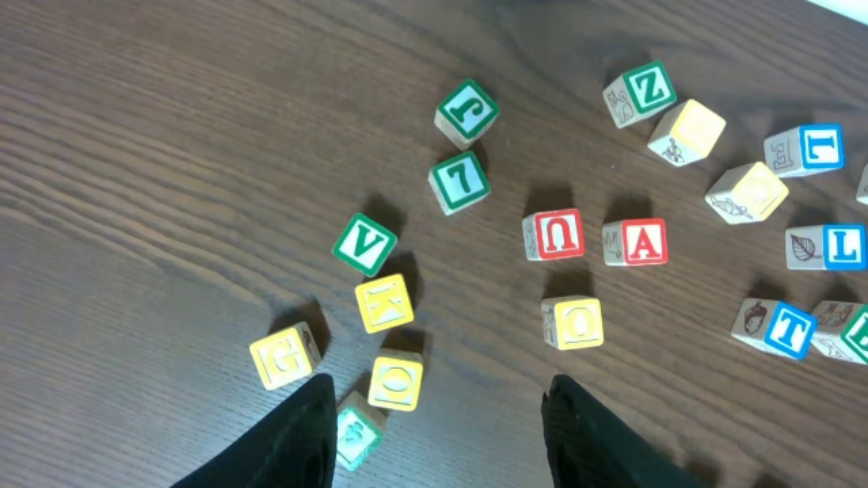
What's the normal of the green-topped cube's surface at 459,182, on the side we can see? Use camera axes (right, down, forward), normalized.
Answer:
[0.05, -0.04, -1.00]
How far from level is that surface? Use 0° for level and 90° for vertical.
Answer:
1°
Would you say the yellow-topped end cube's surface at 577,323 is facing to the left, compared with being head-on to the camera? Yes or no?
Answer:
no
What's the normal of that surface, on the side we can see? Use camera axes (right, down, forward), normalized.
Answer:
[0.08, -0.05, -1.00]
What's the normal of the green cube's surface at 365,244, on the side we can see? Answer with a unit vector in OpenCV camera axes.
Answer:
[0.06, -0.05, -1.00]
